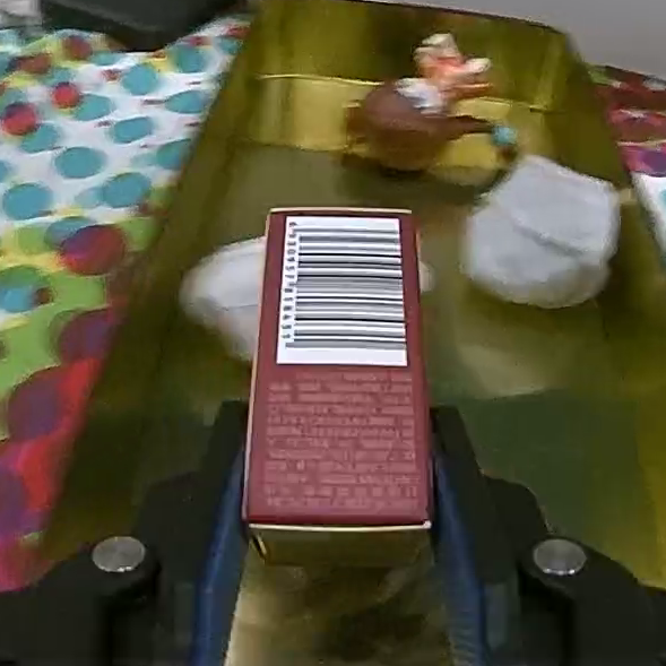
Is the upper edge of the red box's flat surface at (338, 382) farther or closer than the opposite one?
farther
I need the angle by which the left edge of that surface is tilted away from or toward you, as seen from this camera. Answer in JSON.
{"direction": "away", "degrees": 3}
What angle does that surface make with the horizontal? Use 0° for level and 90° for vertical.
13°
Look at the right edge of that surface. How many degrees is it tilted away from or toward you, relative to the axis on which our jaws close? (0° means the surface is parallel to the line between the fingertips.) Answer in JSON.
{"direction": "toward", "degrees": 4}
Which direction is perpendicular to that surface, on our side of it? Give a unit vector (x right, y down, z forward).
x=-0.05, y=-0.51, z=-0.86
